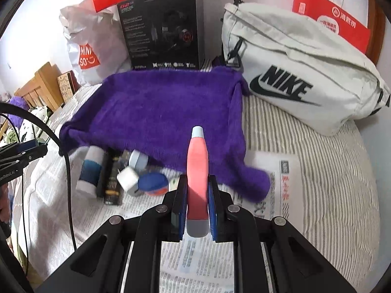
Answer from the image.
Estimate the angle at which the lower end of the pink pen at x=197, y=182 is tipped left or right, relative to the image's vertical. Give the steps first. Ends: lower x=198, y=237; upper x=197, y=126
Result: 1° right
